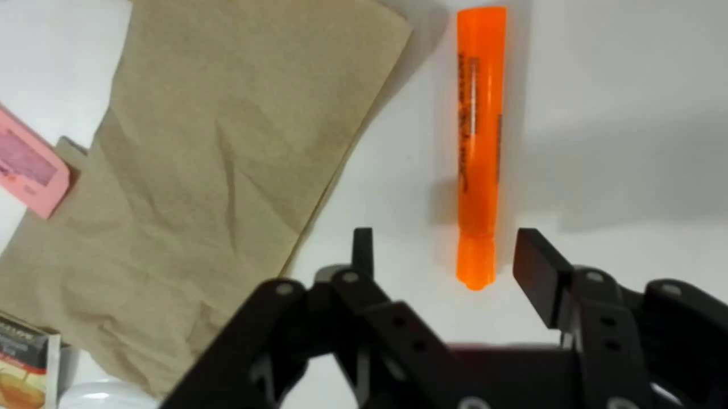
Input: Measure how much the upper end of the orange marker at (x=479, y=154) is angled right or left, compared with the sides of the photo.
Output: 2° right
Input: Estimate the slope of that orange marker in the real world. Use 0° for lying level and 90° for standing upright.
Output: 2°
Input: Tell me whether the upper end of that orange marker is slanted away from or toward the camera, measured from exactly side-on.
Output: Toward
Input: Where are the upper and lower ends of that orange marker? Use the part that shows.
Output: (x=484, y=7) and (x=475, y=290)
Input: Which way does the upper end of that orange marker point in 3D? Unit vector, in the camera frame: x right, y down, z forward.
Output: x=-0.07, y=-0.93, z=-0.36
